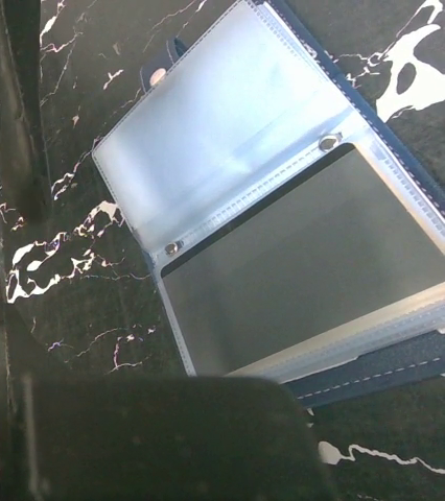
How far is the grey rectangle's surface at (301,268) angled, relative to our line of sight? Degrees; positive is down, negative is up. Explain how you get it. Normal (right, down, forward): x=-0.54, y=-0.19, z=-0.82
Result: -11
